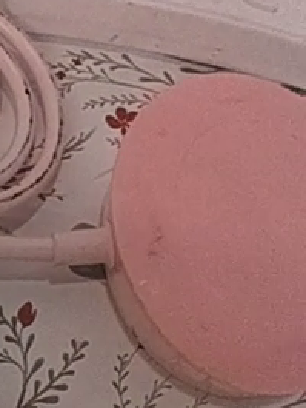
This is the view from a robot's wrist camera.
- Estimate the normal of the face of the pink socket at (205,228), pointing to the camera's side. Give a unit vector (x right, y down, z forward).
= [0.24, -0.40, -0.88]
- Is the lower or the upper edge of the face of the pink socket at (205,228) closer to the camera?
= lower
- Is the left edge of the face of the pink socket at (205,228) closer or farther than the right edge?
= closer
